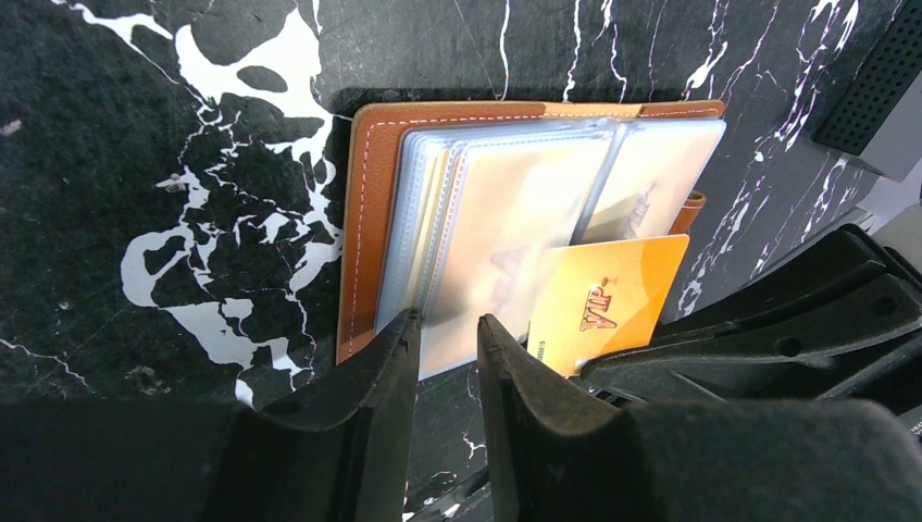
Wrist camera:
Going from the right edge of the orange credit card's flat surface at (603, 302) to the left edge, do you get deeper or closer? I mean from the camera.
closer
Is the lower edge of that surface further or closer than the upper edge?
further
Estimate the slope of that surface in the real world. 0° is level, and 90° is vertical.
24 degrees
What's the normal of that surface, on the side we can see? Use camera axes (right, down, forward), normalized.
[0.17, 0.63, -0.75]
